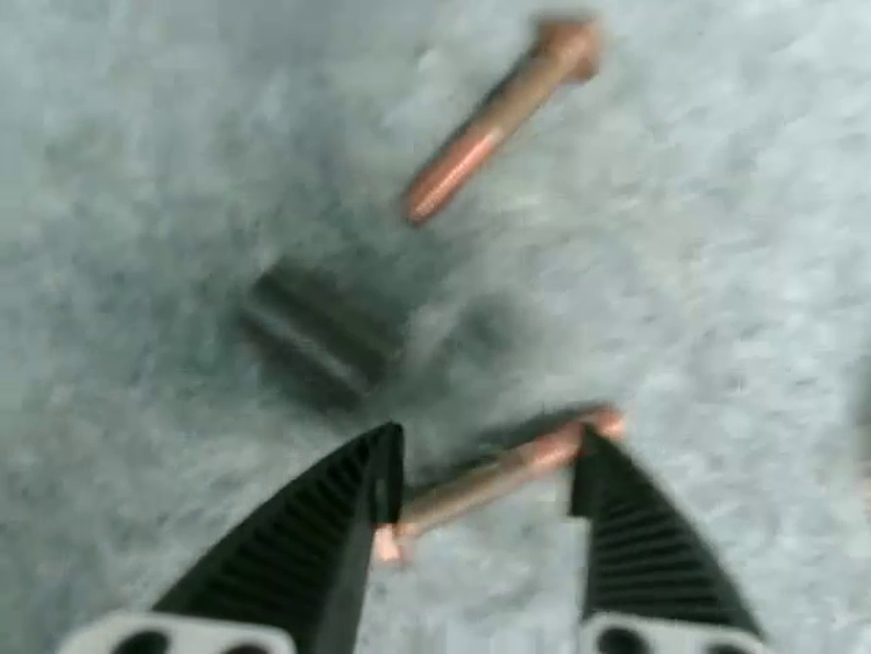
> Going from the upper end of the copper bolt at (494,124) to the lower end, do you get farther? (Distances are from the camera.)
no
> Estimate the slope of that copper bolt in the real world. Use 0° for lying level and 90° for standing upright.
4 deg
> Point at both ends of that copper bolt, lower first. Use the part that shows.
(406,216) and (593,20)
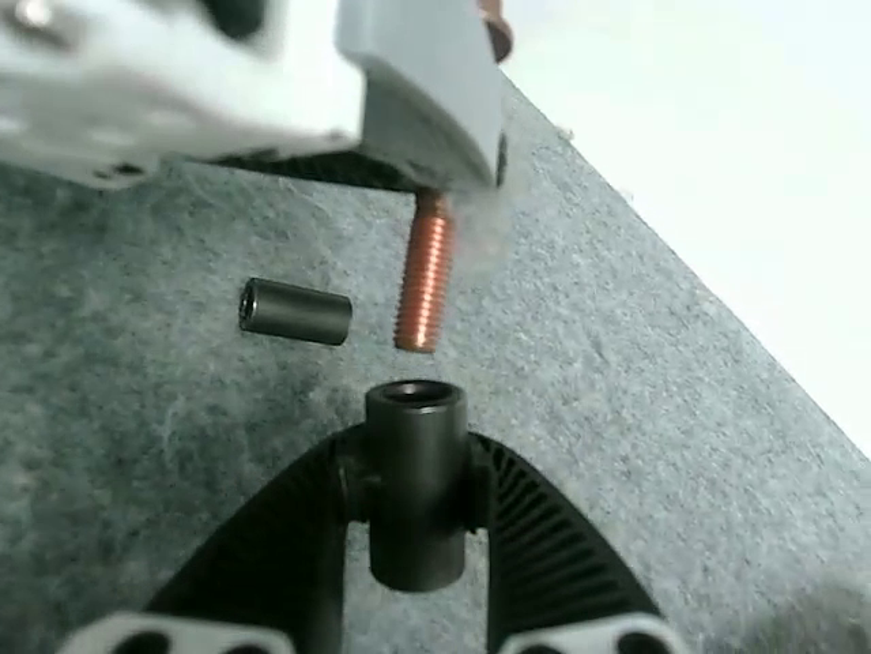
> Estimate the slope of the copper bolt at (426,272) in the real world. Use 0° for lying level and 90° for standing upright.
37 deg
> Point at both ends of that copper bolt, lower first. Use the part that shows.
(415,351) and (437,191)
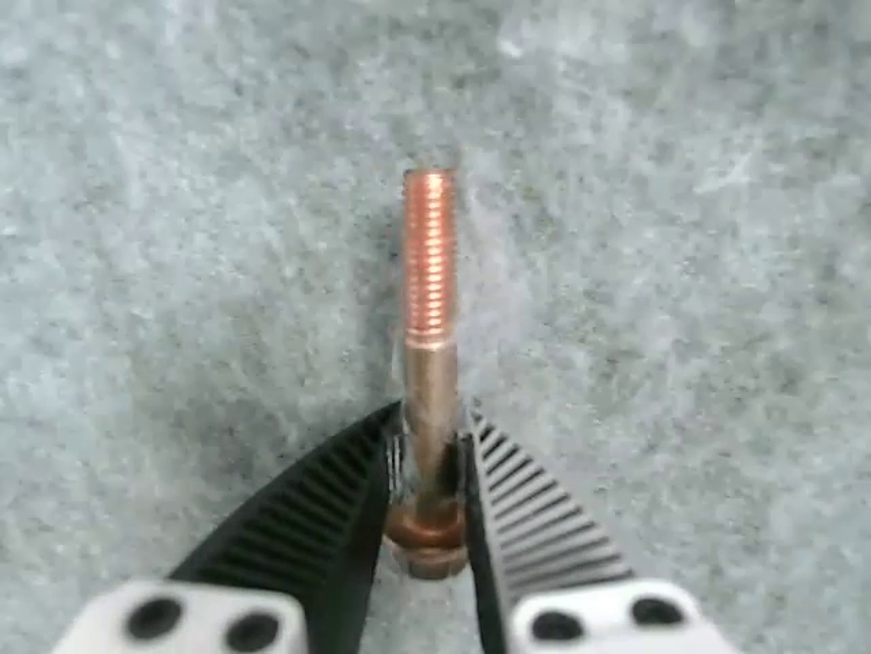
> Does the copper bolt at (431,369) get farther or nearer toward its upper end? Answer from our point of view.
nearer
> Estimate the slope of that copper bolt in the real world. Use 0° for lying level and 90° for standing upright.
13 deg
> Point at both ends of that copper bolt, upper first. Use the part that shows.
(432,169) and (431,578)
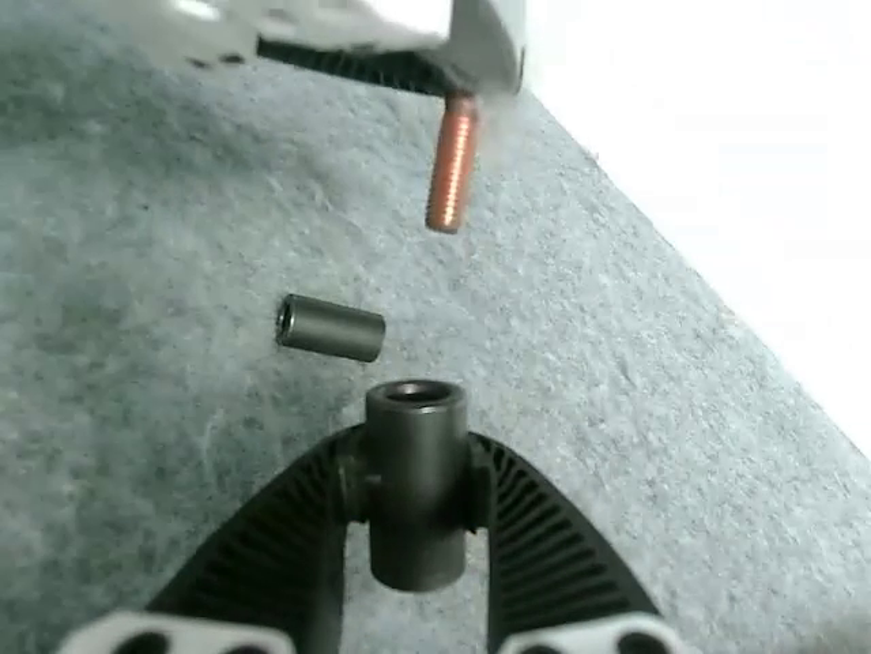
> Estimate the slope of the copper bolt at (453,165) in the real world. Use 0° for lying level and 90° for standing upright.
45 deg
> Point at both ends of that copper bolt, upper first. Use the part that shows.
(465,95) and (442,232)
